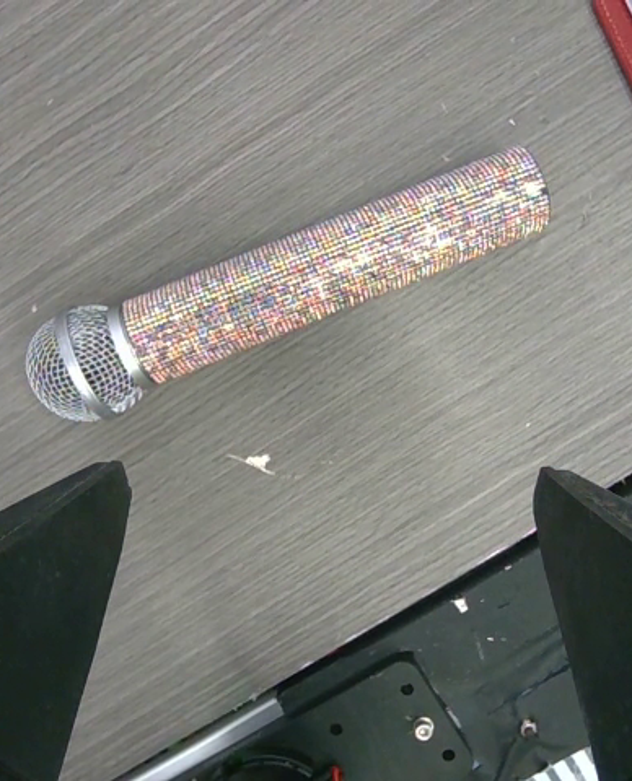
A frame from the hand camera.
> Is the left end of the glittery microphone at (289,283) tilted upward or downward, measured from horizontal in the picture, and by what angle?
22° down
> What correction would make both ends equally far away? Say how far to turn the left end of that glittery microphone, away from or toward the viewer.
0°
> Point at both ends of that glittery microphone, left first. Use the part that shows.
(32,387) and (544,181)
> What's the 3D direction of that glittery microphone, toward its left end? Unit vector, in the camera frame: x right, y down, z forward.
[-0.93, 0.38, 0.03]
